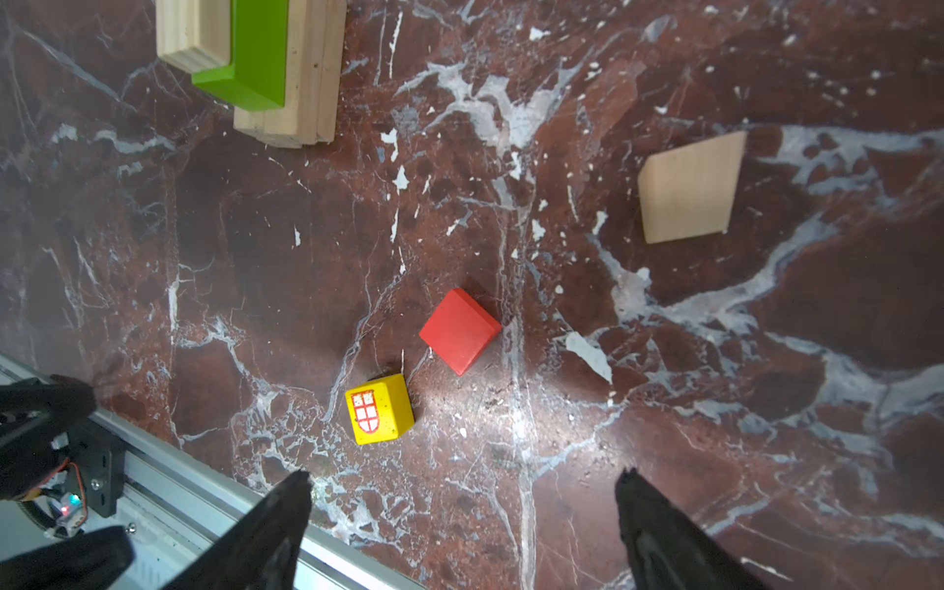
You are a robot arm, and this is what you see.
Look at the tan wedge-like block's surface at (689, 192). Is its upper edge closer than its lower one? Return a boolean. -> true
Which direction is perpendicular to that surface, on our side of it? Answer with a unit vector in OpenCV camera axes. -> [-0.12, 0.73, -0.67]
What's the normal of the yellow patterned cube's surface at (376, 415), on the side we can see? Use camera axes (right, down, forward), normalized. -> [-0.31, 0.04, -0.95]
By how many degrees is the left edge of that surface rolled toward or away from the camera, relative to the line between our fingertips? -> 21° away
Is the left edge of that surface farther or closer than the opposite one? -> farther
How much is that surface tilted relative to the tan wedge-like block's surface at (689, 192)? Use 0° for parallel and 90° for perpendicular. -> 45°
